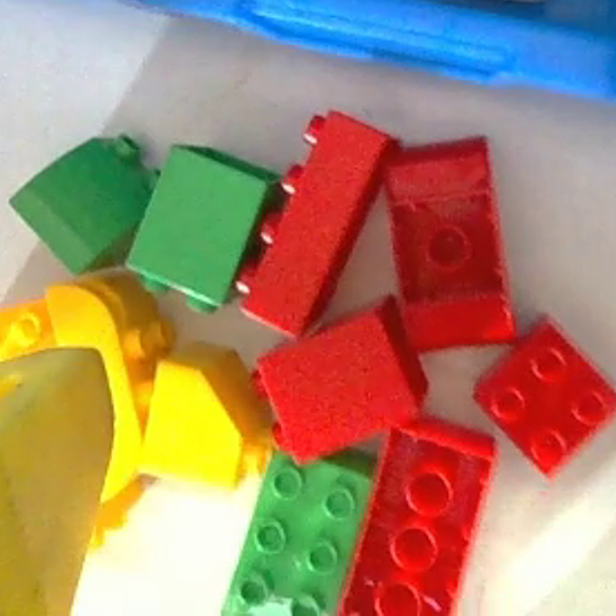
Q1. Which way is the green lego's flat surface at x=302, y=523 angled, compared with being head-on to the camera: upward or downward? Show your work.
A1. Normal (right, down, forward): x=-0.21, y=0.13, z=-0.97
Result: Down

